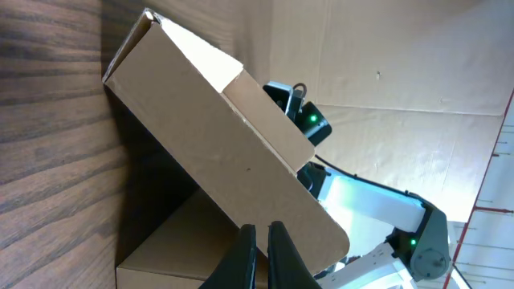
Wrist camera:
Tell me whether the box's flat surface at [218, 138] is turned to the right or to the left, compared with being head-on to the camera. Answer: Left.
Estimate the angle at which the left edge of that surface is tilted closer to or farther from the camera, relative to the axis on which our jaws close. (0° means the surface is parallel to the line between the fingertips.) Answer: 9° farther.
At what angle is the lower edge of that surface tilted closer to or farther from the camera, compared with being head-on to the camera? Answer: 8° farther.
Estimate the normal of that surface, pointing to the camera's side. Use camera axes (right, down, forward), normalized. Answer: [-0.16, 0.15, -0.98]
